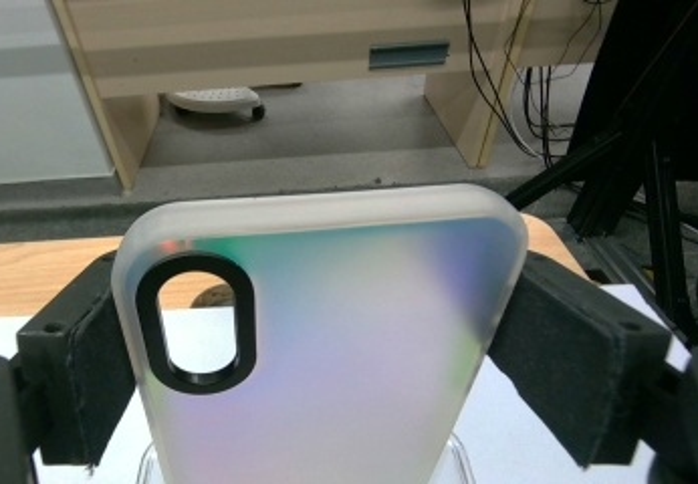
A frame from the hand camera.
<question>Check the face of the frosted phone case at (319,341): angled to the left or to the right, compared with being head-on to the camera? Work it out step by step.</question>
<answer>Normal (right, down, forward): (0.25, 0.51, -0.82)
Result: right</answer>
